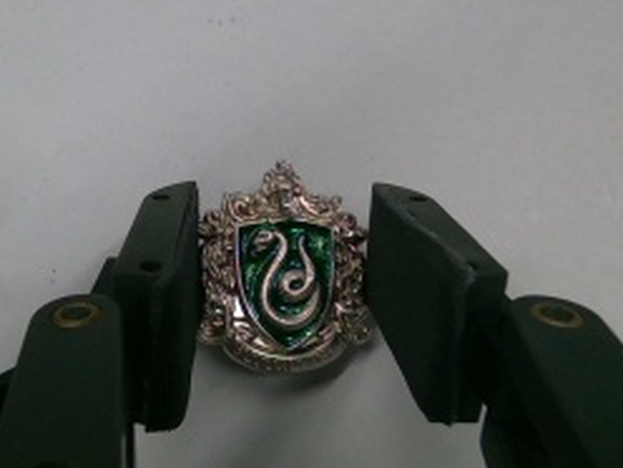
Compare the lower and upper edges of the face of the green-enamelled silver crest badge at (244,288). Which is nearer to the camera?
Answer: the lower edge
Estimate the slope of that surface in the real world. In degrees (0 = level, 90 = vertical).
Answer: 8°
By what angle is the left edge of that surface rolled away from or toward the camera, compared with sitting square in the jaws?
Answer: 1° away from the camera
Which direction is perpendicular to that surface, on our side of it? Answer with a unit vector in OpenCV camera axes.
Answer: x=0.09, y=-0.26, z=-0.96
